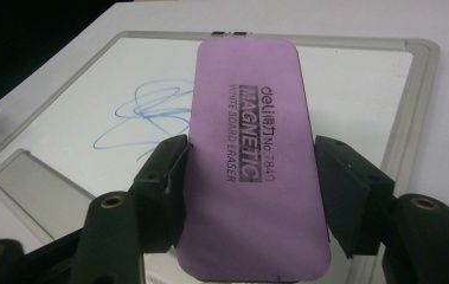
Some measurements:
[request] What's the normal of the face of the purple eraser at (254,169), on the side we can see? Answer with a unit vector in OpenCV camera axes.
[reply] [-0.04, -0.41, -0.91]
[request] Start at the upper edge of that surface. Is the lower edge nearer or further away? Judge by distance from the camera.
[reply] Nearer
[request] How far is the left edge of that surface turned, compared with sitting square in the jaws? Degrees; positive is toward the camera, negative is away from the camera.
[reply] -3
